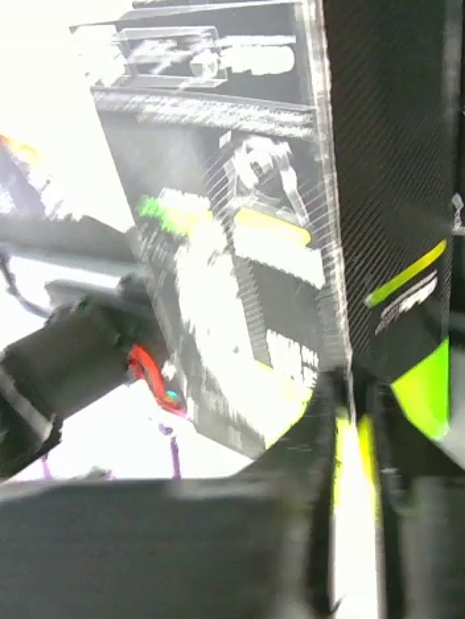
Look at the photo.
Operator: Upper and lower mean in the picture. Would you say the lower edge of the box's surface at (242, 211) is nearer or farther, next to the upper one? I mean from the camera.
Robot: Farther
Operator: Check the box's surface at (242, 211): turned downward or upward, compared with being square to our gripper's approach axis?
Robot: Up
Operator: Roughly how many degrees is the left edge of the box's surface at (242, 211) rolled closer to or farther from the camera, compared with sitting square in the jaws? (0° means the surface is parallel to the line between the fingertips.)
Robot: Farther by 38 degrees
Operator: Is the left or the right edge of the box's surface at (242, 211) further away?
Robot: Left
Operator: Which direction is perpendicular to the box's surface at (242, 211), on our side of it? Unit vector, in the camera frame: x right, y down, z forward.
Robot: [-0.75, 0.45, -0.48]
